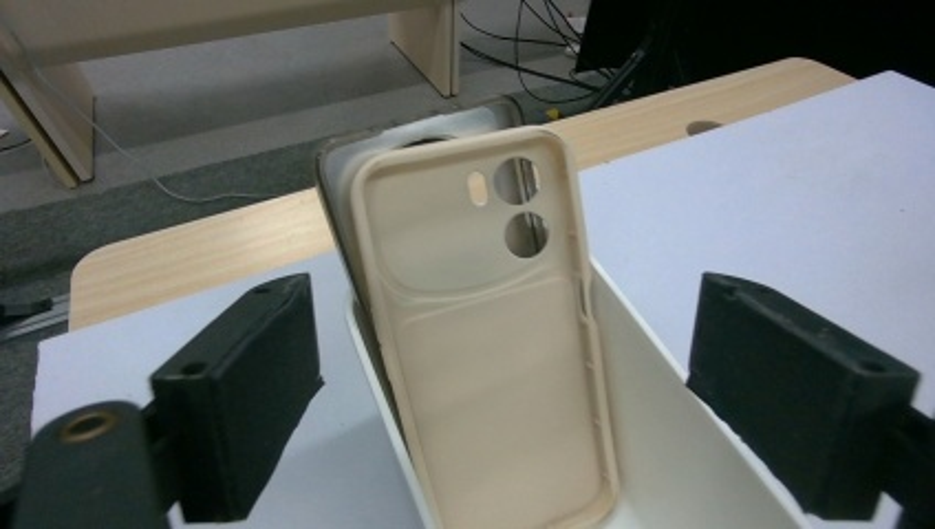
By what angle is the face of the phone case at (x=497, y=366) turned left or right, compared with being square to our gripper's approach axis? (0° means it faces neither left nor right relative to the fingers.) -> 16° right
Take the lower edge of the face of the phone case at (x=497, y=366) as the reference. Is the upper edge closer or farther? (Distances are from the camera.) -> closer
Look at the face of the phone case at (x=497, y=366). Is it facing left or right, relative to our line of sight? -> right
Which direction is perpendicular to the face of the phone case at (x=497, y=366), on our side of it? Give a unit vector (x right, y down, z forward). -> (0.28, 0.14, -0.95)
